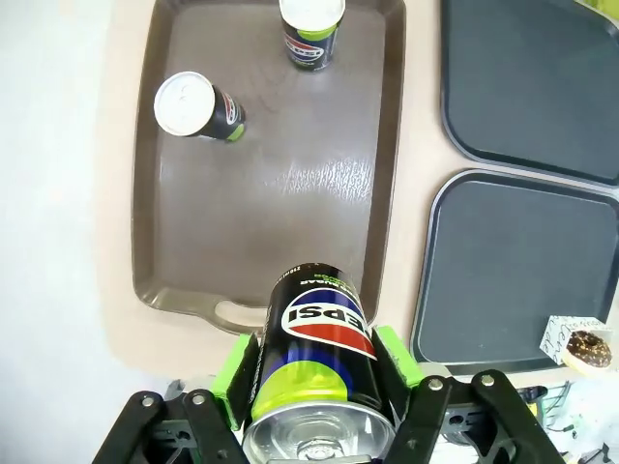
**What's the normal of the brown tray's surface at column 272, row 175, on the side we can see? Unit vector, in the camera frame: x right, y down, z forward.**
(-0.03, 0.19, -0.98)

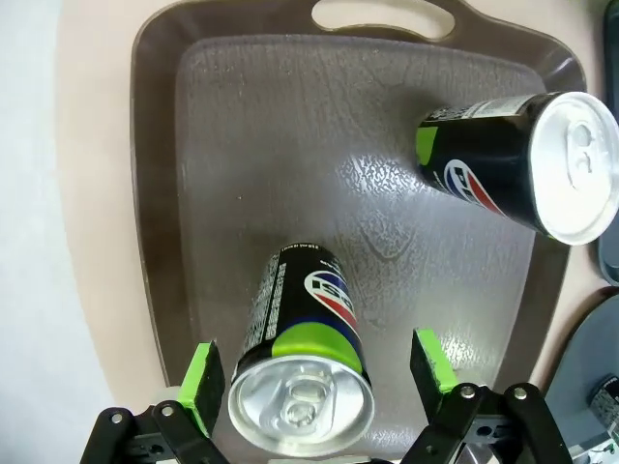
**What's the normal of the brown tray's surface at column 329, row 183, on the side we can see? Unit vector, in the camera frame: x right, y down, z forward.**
(0.01, 0.28, -0.96)

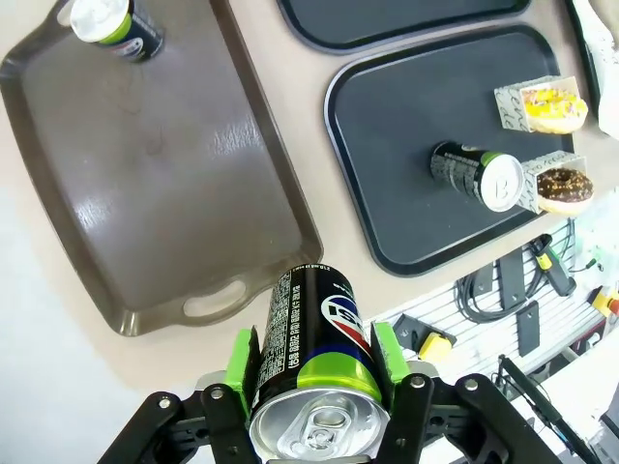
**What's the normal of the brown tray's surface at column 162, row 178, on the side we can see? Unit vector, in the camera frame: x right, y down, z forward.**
(0.12, 0.33, -0.94)

